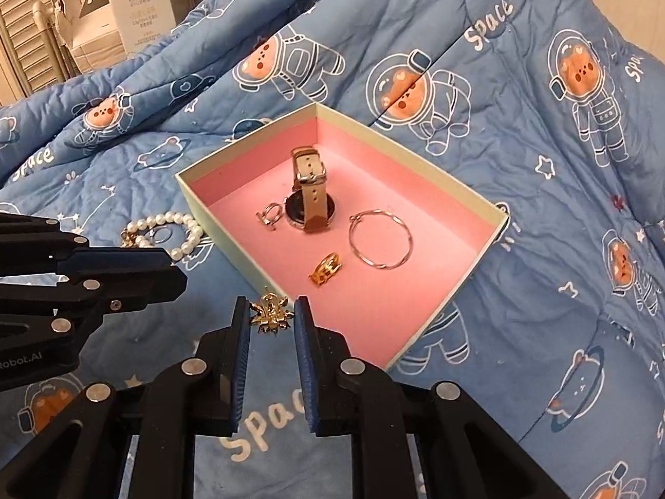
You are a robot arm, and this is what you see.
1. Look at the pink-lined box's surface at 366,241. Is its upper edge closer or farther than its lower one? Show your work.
Normal (right, down, forward): (0.03, -0.57, -0.82)
Result: farther
